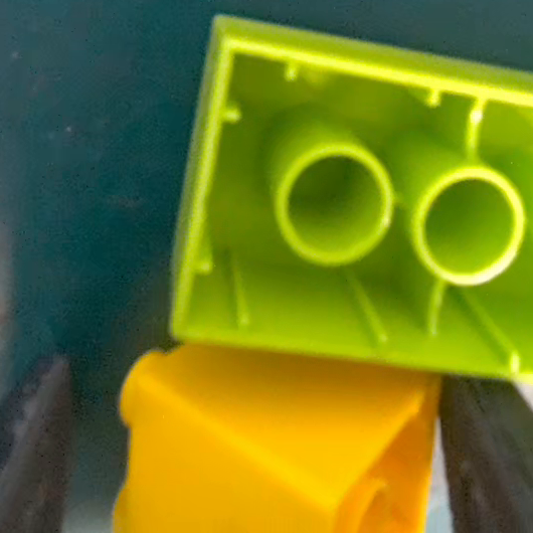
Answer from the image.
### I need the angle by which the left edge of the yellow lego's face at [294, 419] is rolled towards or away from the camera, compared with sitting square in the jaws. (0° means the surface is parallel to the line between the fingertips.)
towards by 5°

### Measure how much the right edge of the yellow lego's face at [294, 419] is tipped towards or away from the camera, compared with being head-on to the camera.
away by 9°

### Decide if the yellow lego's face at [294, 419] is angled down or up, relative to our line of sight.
up

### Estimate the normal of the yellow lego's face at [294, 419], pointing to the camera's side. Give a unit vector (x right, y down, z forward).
(0.11, -0.74, -0.66)

